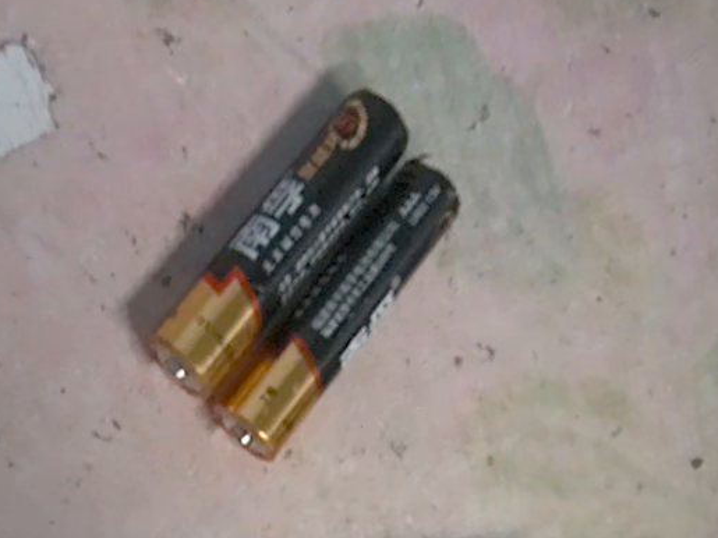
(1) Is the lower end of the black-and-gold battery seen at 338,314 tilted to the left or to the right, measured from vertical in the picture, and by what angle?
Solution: 37 deg left
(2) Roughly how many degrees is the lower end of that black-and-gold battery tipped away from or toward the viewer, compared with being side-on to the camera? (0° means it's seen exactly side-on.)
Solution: 23 deg toward
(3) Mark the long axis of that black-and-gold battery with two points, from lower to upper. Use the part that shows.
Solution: 241,445 and 442,174
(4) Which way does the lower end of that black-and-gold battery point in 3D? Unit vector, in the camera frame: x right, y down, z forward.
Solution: (-0.57, 0.70, -0.42)
